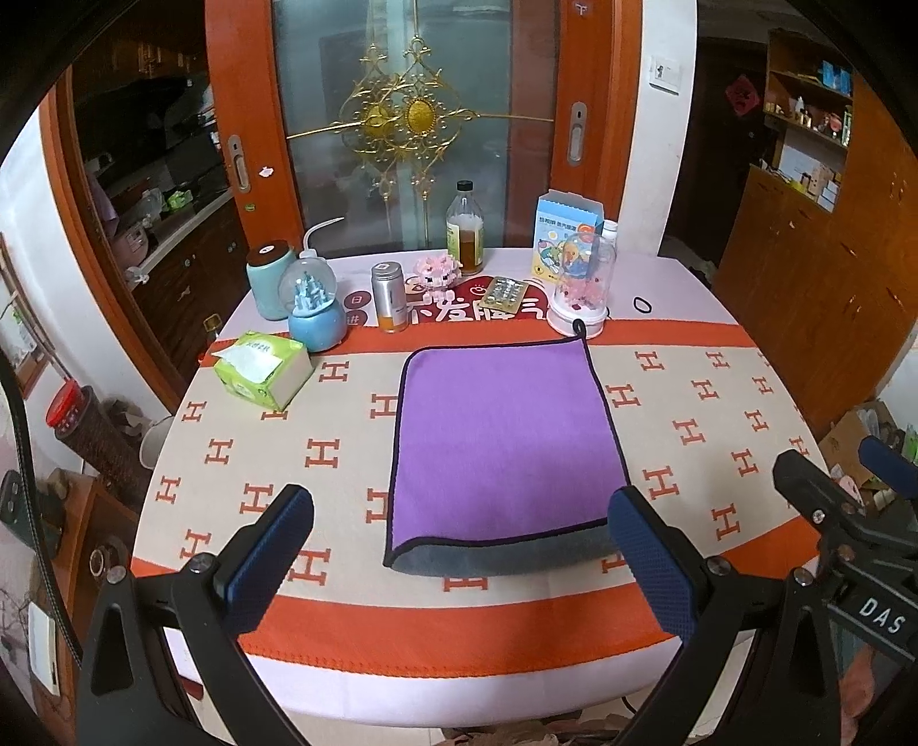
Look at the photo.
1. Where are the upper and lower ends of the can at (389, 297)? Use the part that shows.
(386, 262) and (394, 332)
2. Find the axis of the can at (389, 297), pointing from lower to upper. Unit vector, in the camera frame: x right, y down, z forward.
(-0.01, -0.79, -0.61)
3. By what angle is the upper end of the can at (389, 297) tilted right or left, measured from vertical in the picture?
7 degrees left
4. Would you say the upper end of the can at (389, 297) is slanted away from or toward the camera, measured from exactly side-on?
Toward the camera
